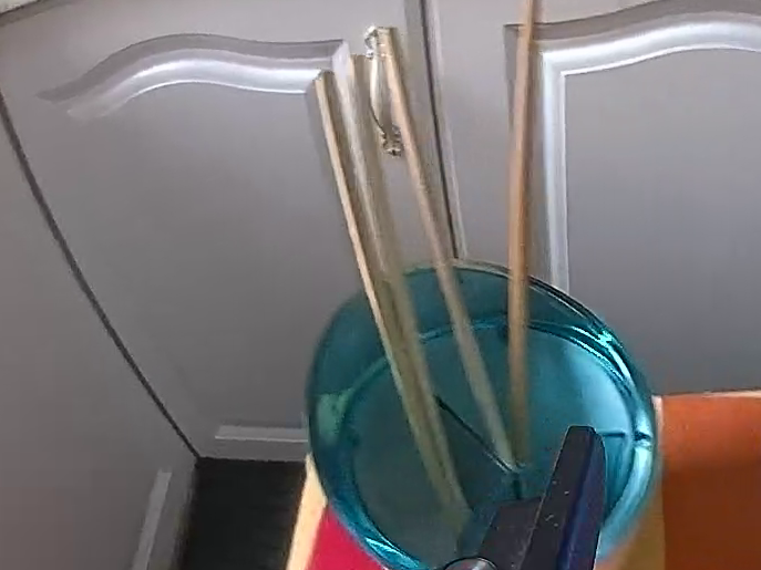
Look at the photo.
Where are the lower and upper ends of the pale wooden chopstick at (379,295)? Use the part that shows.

(456,515) and (324,69)

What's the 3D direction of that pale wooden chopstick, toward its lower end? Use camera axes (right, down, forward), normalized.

x=0.28, y=0.94, z=0.20

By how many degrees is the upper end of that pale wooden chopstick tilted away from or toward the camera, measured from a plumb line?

29 degrees away from the camera.

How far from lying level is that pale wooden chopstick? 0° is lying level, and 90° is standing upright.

61 degrees.

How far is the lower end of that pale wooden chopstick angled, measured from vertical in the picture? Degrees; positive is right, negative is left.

16

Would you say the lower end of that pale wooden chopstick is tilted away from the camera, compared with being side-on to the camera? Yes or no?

Yes.

